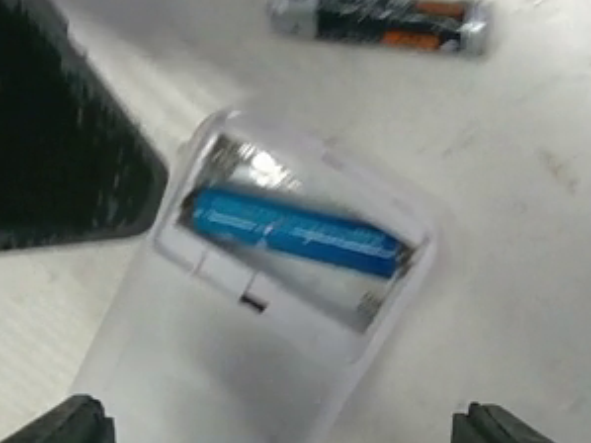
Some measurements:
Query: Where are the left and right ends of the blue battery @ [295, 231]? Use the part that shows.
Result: [187, 203] and [404, 258]
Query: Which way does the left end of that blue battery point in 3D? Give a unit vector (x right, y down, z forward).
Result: x=-0.94, y=-0.23, z=0.23
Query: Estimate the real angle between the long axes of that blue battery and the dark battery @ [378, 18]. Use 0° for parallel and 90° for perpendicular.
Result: 5 degrees.
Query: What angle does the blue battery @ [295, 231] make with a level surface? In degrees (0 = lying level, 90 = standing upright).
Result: 3 degrees.
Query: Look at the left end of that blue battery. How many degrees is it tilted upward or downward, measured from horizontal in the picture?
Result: Up by 14 degrees.
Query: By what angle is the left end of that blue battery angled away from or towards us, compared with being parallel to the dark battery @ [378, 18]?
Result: 0 degrees.
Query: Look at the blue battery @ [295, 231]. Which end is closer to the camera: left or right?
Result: Right.
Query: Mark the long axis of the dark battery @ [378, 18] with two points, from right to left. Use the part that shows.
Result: [488, 30] and [269, 7]
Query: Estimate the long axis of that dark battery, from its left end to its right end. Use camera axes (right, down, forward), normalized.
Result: x=0.96, y=0.15, z=-0.22
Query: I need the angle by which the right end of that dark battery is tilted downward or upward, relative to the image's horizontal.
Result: Down by 6 degrees.
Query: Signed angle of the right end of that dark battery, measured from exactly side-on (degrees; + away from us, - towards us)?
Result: -9
